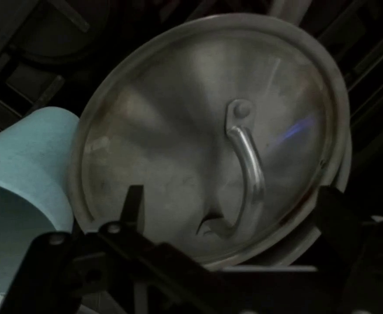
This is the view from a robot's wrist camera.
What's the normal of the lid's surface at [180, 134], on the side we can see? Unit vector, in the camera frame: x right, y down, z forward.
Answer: [0.21, 0.43, -0.88]
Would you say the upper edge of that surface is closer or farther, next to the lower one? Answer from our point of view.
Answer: Closer
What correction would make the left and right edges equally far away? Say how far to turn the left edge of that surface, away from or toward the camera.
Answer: Turn it 11° away from the camera
